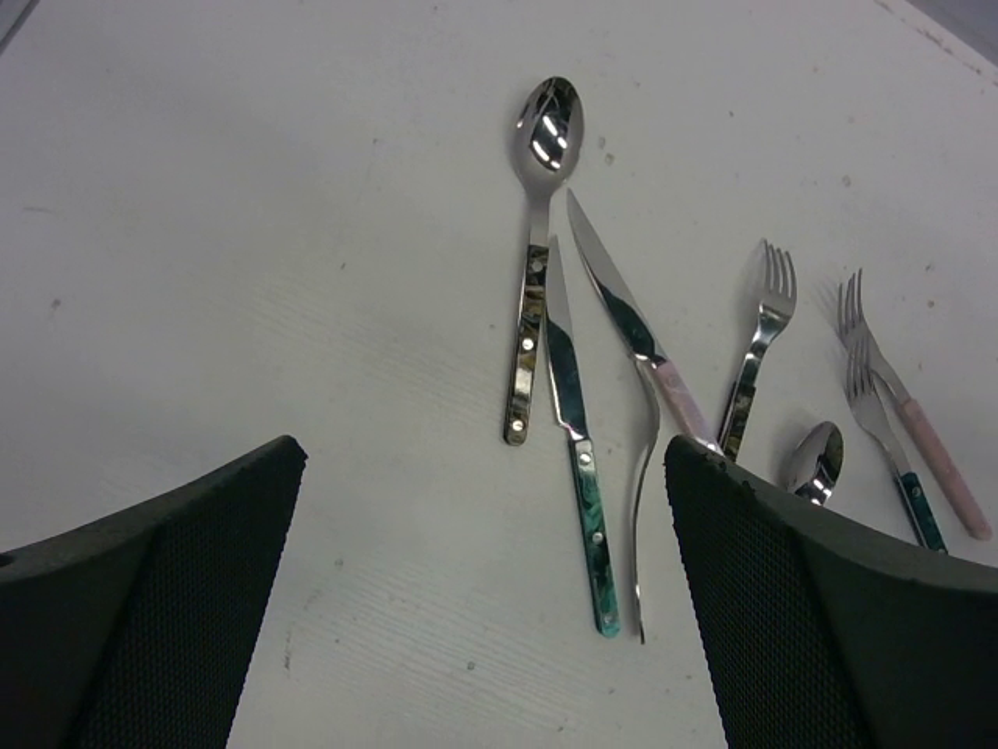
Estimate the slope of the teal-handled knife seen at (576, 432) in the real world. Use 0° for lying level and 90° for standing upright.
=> 2°
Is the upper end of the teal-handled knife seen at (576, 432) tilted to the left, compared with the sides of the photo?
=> yep
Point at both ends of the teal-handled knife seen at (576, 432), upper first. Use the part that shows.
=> (543, 239) and (610, 636)
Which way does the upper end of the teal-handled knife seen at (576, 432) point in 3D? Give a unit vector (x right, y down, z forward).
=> [-0.16, -0.98, 0.09]
